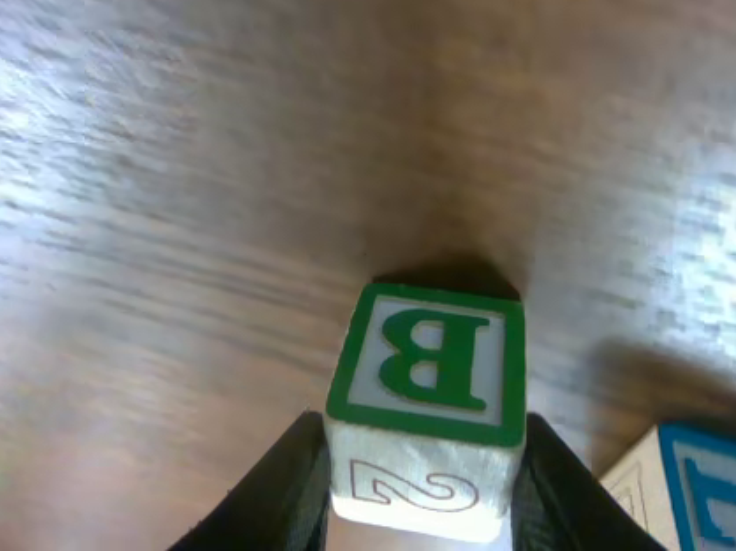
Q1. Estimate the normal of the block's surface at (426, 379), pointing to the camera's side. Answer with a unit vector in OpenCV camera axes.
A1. x=-0.01, y=-0.73, z=-0.68

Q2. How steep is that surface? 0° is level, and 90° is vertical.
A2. 90 degrees

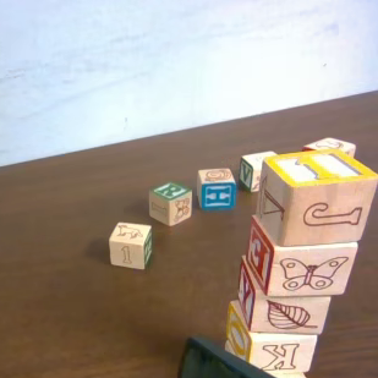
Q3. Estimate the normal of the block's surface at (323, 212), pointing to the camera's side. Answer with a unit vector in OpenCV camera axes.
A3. x=0.22, y=0.47, z=-0.86

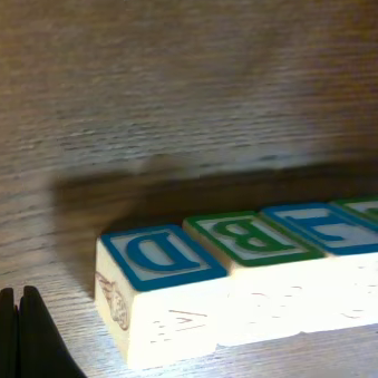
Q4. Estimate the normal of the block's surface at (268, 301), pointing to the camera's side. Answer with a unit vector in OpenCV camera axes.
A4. x=0.50, y=0.39, z=-0.77

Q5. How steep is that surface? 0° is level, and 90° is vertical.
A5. 3 degrees

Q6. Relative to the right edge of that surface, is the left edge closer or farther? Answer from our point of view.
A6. Closer

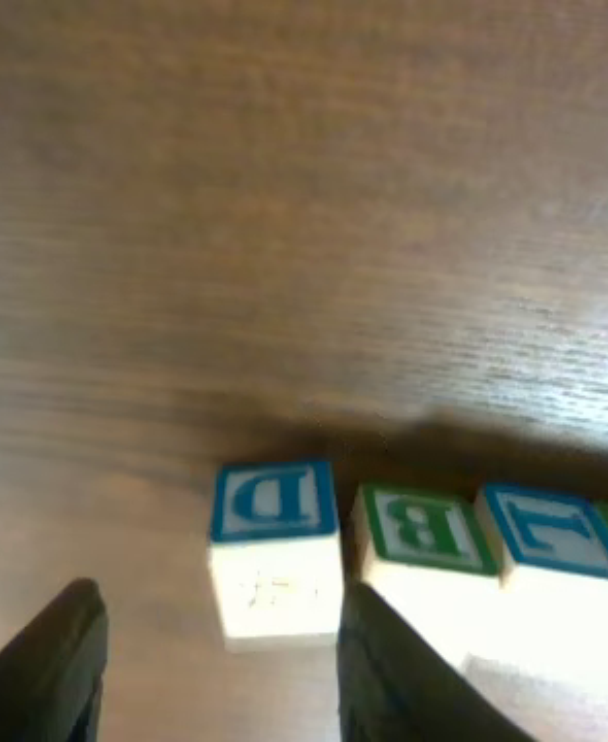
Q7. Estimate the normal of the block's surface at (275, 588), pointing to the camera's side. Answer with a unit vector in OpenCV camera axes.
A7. x=0.08, y=0.45, z=-0.89

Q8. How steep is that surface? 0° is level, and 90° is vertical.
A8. 2 degrees

